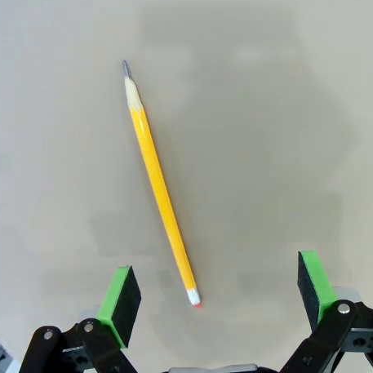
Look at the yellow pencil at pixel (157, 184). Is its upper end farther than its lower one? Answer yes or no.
No
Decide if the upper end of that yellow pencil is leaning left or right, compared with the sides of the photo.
Left
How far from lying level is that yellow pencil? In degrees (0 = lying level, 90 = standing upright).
1 degree
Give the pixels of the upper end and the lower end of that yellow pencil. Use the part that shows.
(123, 60) and (198, 306)
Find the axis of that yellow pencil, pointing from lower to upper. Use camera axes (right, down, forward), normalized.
(-0.25, -0.91, -0.33)
